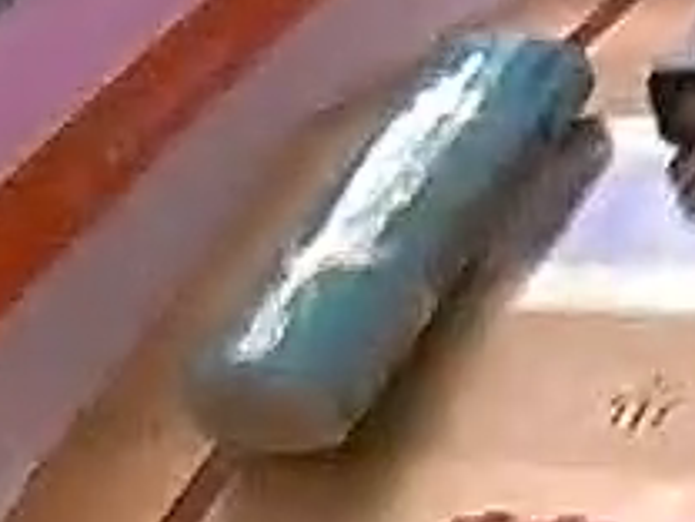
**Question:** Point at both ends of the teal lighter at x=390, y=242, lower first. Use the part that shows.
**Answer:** x=235, y=463 and x=552, y=27

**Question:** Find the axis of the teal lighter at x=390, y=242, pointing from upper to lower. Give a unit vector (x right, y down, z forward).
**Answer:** (-0.43, 0.60, -0.67)

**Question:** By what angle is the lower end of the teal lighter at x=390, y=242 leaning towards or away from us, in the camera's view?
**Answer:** 44° towards

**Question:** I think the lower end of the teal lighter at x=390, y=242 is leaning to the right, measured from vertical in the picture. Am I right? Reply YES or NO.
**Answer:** NO

